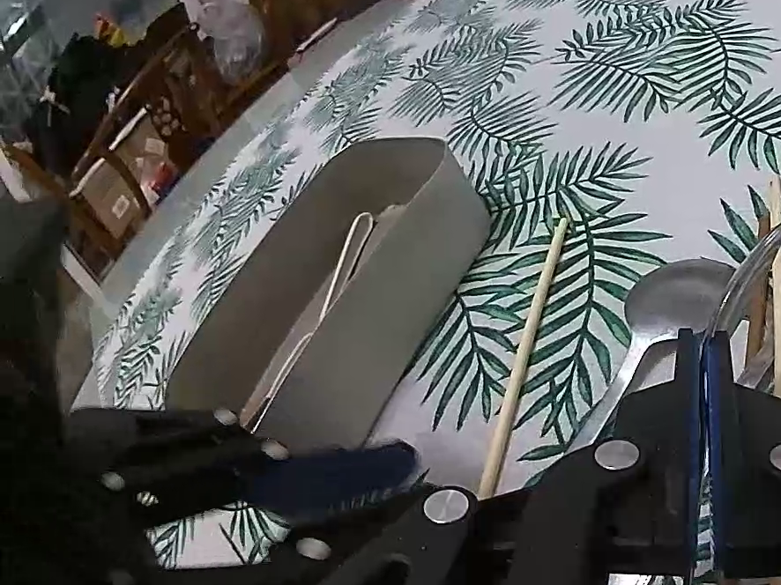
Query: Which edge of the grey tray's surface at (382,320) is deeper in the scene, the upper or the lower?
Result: lower
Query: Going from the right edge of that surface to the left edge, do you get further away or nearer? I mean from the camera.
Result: nearer
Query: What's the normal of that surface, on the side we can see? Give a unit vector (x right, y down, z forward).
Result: [0.59, 0.17, -0.79]
